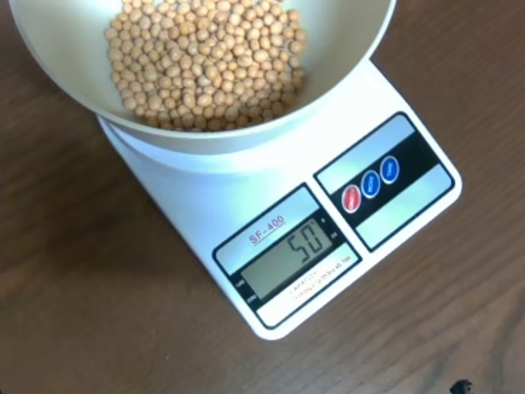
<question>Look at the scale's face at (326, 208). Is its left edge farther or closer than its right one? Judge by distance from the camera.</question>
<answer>Closer</answer>
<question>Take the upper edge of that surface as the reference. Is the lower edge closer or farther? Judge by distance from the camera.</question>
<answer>Closer</answer>
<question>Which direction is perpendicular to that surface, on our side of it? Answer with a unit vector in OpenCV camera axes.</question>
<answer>x=0.15, y=-0.20, z=-0.97</answer>
